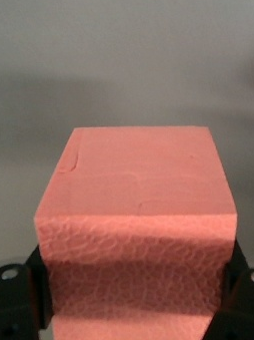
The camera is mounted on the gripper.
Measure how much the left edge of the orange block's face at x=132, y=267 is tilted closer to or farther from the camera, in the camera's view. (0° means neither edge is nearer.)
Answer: 3° farther
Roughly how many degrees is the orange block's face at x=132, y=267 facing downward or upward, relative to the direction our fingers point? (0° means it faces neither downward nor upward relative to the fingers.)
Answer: 15° down
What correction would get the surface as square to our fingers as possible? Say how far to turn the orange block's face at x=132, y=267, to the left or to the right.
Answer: turn it 2° left
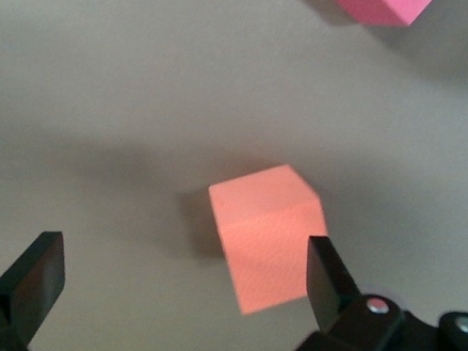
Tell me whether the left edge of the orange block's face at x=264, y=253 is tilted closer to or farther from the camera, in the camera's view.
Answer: closer
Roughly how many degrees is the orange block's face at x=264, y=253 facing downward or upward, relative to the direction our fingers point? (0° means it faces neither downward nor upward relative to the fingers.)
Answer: 5° down
